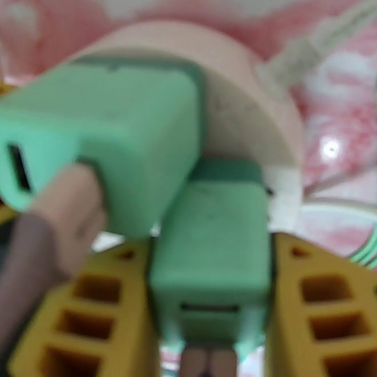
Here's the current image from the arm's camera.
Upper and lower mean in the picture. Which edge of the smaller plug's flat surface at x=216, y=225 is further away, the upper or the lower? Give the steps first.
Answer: Normal (right, down, forward): x=-0.01, y=-0.76, z=-0.65
Result: upper
